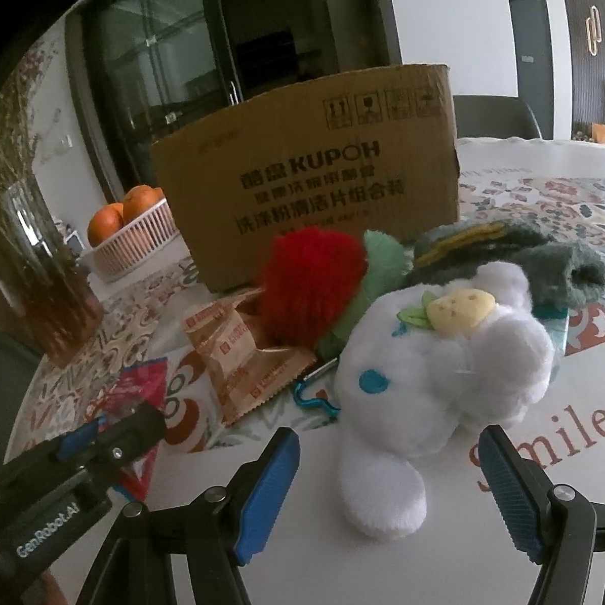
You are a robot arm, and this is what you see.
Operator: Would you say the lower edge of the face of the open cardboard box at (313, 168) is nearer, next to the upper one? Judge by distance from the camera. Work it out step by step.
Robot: Normal (right, down, forward): (-0.02, 0.61, -0.80)
Result: No.
